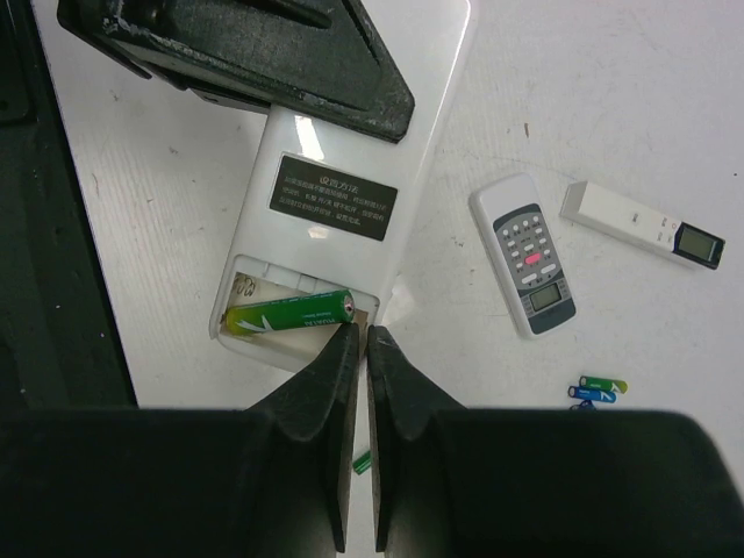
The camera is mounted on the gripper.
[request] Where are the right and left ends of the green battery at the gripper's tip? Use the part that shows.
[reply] (354, 304) and (225, 324)
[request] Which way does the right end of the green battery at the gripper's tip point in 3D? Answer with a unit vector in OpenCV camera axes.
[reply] (0.97, -0.16, -0.20)
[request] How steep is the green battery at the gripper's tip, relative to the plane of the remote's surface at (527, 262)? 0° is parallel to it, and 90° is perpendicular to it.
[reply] 22°
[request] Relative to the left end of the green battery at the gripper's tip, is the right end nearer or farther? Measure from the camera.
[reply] Nearer
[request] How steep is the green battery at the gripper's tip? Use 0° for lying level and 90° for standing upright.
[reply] 23°
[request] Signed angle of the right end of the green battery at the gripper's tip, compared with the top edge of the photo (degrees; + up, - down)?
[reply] 9
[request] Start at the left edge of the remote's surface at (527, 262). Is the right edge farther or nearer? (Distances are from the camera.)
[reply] Farther
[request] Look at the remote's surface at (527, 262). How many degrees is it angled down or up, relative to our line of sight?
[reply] Down by 1°
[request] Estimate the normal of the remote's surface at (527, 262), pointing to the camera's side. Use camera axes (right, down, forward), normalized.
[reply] (0.20, 0.05, -0.98)
